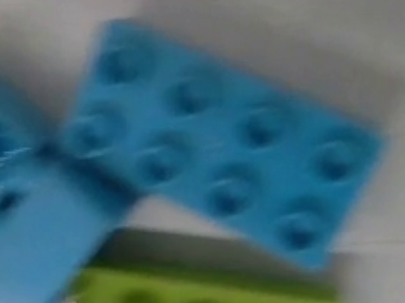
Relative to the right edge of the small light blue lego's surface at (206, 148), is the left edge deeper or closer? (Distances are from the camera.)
Deeper.
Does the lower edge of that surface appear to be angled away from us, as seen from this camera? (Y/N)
Y
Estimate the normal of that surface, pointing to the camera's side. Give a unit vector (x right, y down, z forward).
(-0.18, 0.14, -0.97)
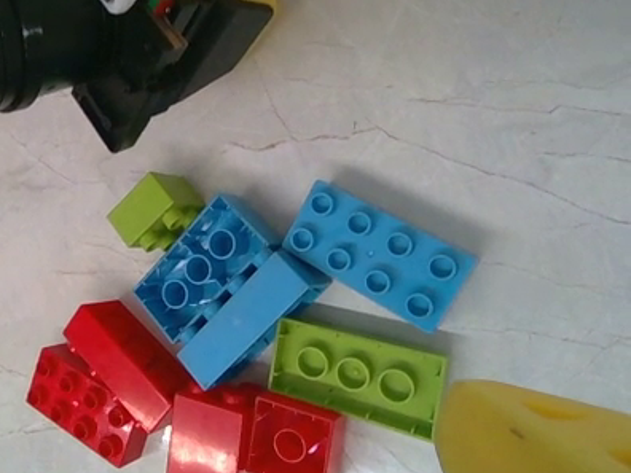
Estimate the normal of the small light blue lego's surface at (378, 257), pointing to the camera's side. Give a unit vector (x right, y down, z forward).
(-0.29, -0.02, -0.96)
